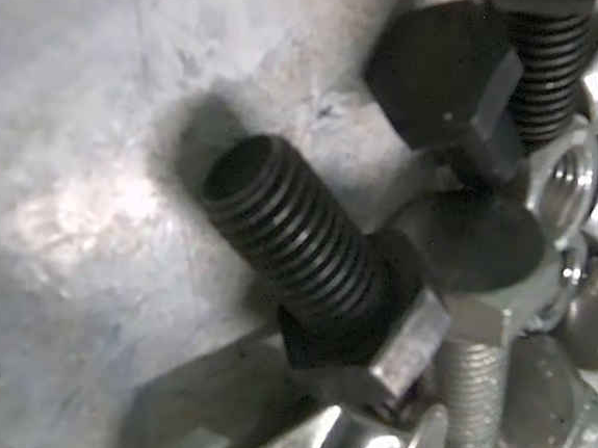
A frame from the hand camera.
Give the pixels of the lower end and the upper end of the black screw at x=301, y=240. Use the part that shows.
x=376, y=331 and x=227, y=151
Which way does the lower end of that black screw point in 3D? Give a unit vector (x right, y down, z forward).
[0.55, 0.63, 0.56]
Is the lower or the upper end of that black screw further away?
The lower end.
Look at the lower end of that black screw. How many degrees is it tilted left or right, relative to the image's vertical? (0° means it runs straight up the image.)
40 degrees right.
